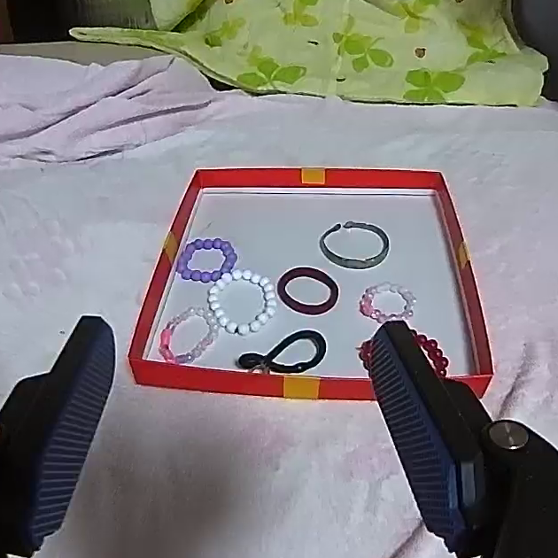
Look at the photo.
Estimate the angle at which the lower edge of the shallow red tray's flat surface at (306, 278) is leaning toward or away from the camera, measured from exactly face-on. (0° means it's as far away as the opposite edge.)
toward by 46 degrees
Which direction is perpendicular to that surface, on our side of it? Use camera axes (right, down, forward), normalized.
x=-0.02, y=-0.72, z=-0.69
